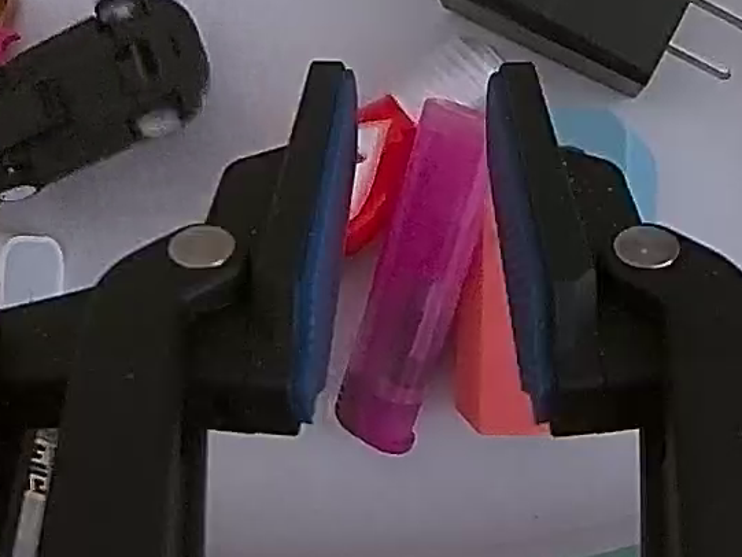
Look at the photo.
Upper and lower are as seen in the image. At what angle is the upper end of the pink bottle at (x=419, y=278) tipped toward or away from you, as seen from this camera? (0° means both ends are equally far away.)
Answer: Toward by 19 deg.
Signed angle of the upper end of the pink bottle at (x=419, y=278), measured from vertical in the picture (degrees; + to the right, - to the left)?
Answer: 17
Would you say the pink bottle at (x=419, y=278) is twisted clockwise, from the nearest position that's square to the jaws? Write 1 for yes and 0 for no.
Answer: 1
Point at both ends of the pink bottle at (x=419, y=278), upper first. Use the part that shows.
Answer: (x=470, y=105) and (x=365, y=448)
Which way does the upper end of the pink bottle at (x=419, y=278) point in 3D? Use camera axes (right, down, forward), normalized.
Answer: [0.26, -0.91, -0.32]
